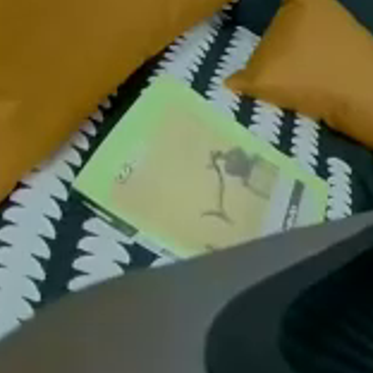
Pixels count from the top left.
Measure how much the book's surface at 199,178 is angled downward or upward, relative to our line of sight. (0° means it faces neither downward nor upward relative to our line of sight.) Upward by 19°.
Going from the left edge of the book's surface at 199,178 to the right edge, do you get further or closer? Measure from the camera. Further.
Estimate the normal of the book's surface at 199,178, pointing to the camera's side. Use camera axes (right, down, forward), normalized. x=0.35, y=-0.28, z=-0.89
